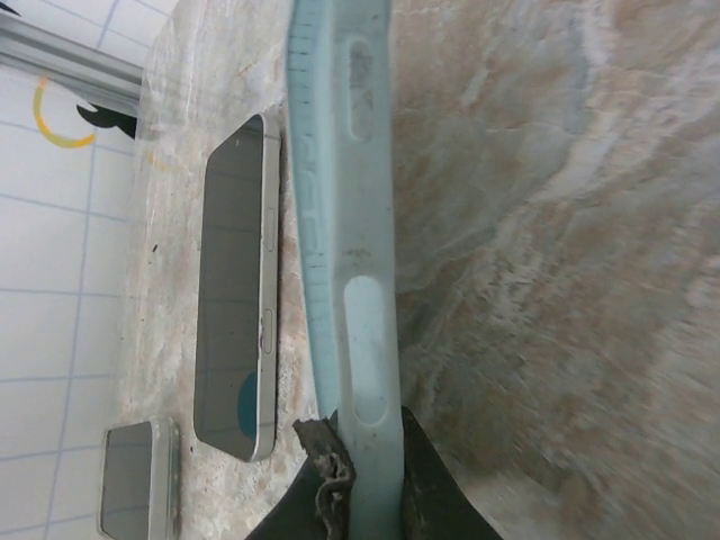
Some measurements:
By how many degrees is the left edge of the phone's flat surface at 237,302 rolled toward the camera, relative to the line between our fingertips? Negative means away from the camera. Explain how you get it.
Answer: Normal (right, down, forward): [-0.76, -0.10, -0.64]
Line between the fingertips: [1.00, -0.01, -0.03]
Result: -48
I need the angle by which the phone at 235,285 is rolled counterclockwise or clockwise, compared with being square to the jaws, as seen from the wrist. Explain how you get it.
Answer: Ends: upper 243,112; lower 228,462
Axis, lower to upper (right, down, forward): [0.00, -0.99, 0.15]
Fingers: [0.02, -0.44, 0.90]
Result: 0 deg.
